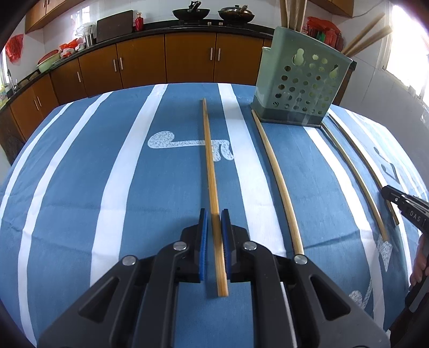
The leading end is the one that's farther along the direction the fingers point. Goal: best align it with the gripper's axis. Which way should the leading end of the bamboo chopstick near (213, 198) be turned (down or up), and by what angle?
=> turn it 36° down
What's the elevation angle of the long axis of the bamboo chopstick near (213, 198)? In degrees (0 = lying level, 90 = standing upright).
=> 1°
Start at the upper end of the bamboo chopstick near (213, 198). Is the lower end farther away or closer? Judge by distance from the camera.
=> closer
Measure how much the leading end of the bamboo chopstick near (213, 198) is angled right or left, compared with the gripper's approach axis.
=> 6° left
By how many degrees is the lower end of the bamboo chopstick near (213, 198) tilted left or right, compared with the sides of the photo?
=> 6° right
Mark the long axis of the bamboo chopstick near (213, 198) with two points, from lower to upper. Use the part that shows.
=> (223, 297) and (204, 98)
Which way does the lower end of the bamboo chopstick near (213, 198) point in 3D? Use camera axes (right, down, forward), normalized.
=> x=0.09, y=0.77, z=-0.63
